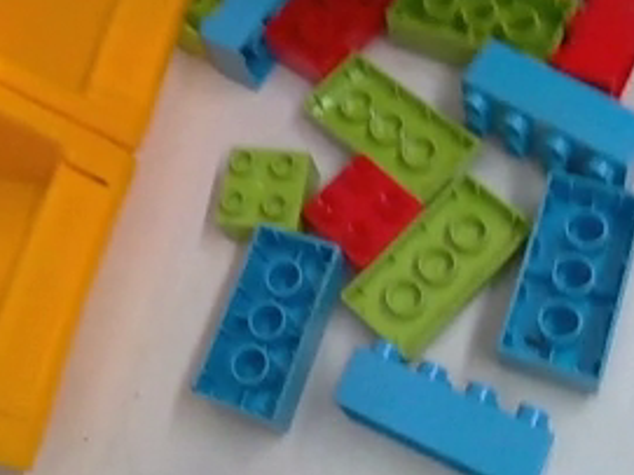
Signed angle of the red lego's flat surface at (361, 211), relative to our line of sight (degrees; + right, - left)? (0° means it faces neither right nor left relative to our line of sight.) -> -10
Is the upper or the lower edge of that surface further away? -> Upper
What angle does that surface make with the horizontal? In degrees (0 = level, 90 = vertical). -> 1 deg
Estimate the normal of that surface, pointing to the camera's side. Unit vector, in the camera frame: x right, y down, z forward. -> [-0.19, -0.37, -0.91]
